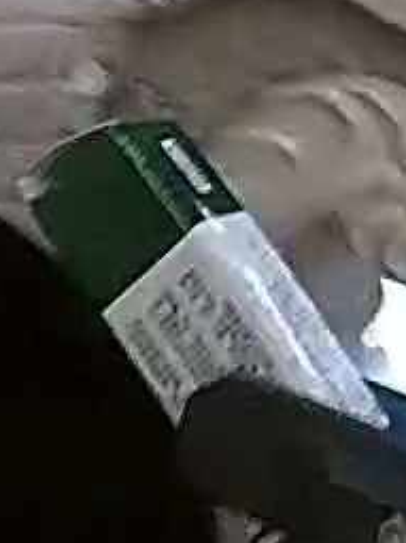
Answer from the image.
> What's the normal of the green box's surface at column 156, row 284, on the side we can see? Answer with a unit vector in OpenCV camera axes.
x=-0.20, y=0.05, z=-0.98
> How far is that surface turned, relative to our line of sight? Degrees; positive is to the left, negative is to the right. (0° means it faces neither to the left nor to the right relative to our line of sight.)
13
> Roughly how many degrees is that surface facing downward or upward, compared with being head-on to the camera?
3 degrees downward
